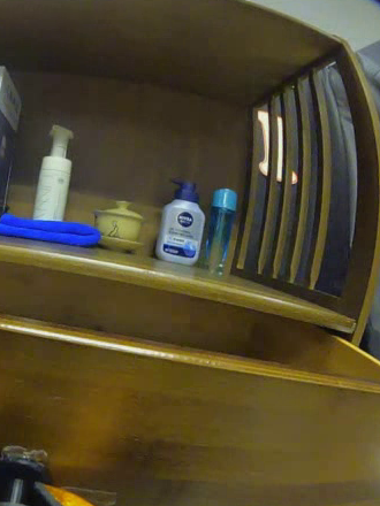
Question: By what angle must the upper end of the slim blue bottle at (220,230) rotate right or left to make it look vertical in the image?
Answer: turn it 9 deg left

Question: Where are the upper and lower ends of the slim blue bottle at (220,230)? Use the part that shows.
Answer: (226,188) and (212,273)

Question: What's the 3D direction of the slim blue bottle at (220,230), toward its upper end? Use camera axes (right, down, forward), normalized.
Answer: (0.19, -0.98, -0.06)

